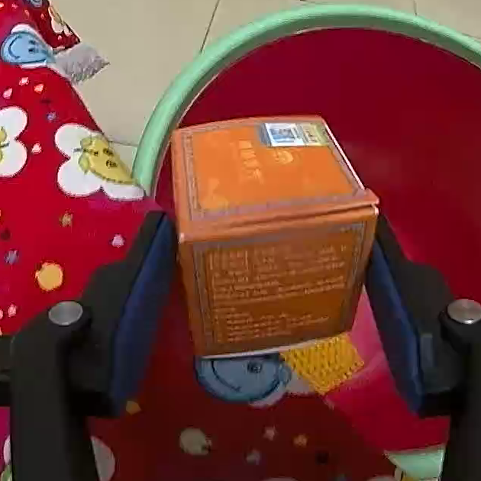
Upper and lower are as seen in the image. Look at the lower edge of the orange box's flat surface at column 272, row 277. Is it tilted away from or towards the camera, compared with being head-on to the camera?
away

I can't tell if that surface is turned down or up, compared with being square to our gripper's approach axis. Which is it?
down

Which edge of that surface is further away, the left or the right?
right

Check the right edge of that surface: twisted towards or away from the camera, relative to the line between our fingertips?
away

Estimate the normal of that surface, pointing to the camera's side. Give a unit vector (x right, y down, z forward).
x=0.12, y=0.73, z=-0.67

